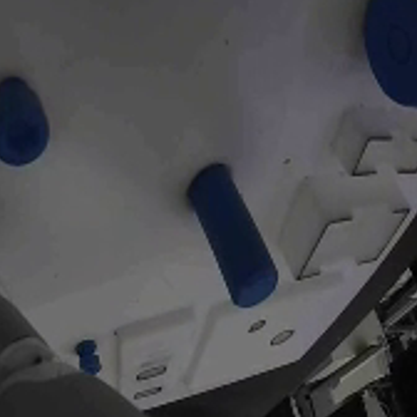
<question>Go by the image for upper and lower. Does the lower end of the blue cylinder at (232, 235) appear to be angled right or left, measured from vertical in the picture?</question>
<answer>right</answer>
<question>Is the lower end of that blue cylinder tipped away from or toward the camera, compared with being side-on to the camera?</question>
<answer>toward</answer>
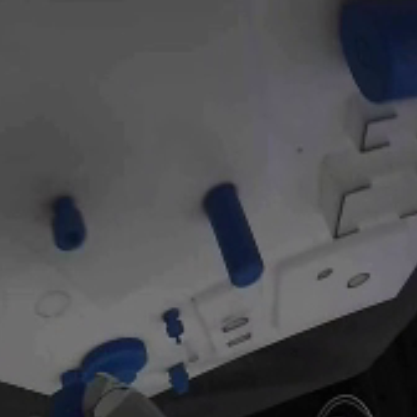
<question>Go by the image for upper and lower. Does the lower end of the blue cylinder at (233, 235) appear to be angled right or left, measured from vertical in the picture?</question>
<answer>right</answer>
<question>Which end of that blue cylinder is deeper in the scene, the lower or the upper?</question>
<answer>upper</answer>
